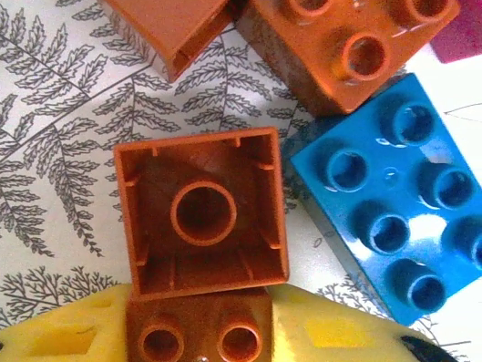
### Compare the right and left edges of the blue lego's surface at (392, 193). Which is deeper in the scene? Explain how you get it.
Normal (right, down, forward): (0.13, 0.16, -0.98)
Result: The right edge

